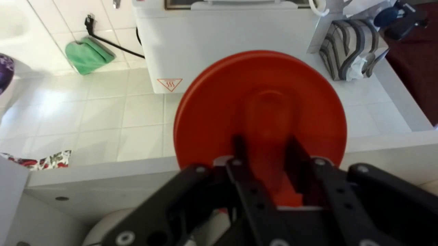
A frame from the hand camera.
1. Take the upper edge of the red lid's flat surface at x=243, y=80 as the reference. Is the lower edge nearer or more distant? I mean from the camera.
more distant
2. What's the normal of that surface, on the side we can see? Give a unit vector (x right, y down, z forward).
[0.05, 0.33, -0.94]
